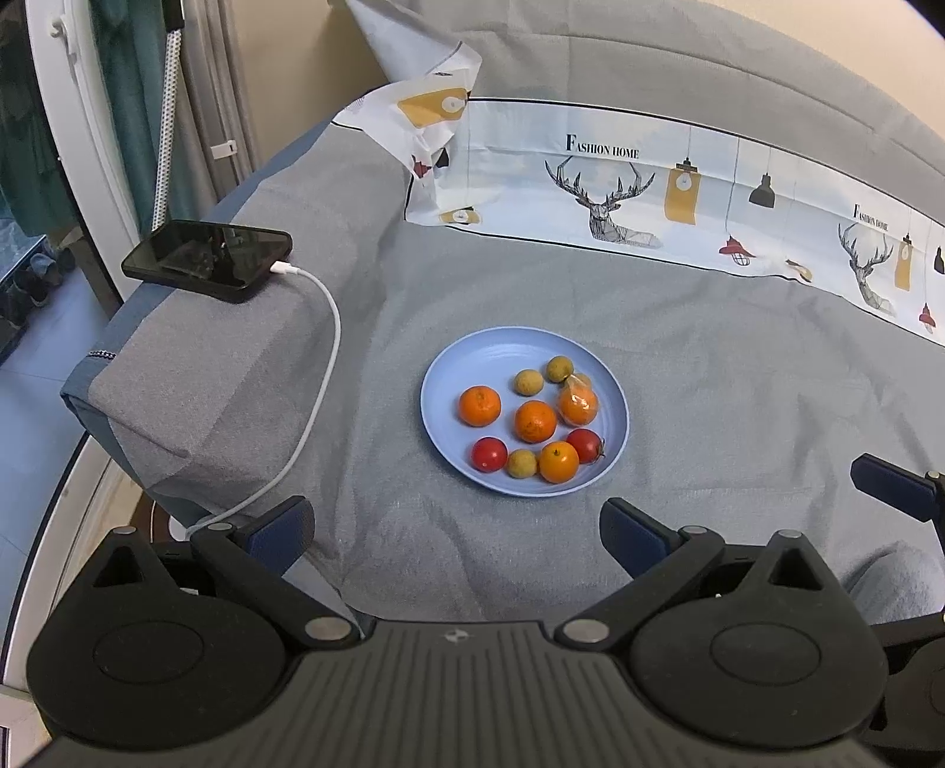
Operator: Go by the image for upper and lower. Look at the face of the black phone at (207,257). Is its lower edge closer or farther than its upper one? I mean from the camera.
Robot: closer
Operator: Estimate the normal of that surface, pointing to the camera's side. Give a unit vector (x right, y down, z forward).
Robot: [0.12, -0.60, -0.79]
